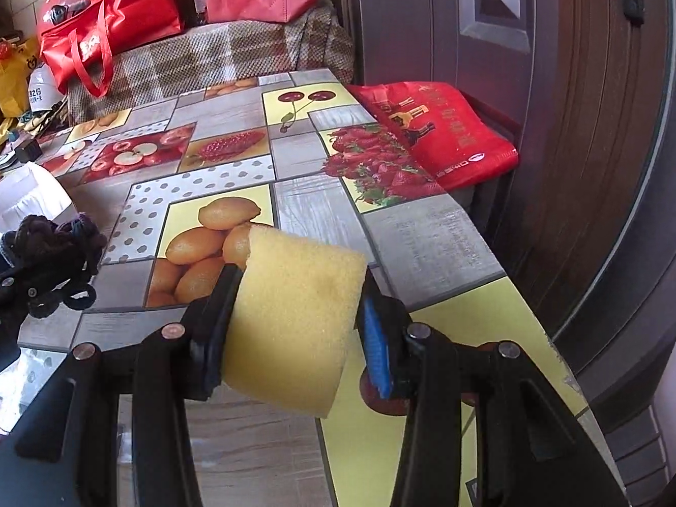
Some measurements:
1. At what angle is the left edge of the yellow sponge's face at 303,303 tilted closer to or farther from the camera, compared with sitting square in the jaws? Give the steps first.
Normal (right, down, forward): x=0.04, y=-0.44, z=-0.90
Line between the fingertips: x=0.99, y=-0.01, z=0.14
Result: 4 degrees farther from the camera
